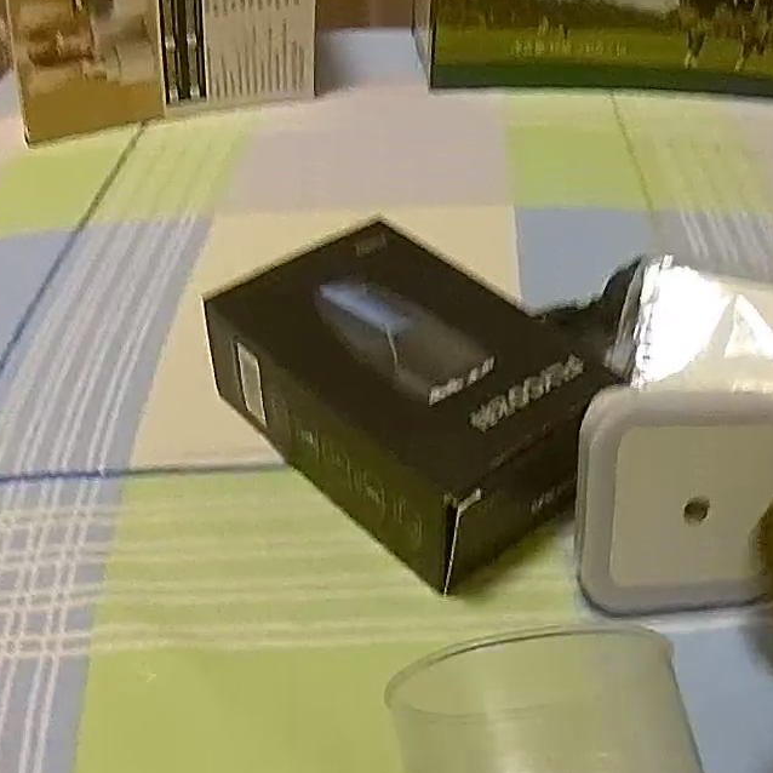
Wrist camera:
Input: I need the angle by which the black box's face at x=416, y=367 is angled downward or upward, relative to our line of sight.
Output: Upward by 46 degrees.
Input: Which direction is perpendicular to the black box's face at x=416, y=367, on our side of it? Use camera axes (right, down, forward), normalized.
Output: (-0.09, -0.71, -0.70)
